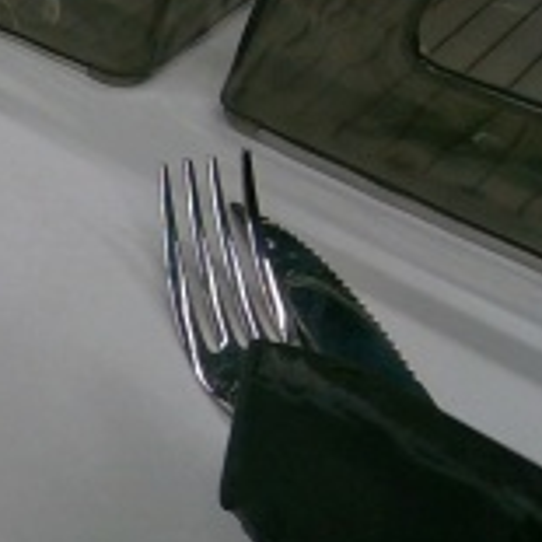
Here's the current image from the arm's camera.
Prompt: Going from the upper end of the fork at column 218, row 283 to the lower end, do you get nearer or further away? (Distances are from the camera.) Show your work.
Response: Ends: lower column 227, row 410; upper column 208, row 156
Axis, upper to lower (right, down, forward): (0.09, 0.74, -0.66)
Result: nearer

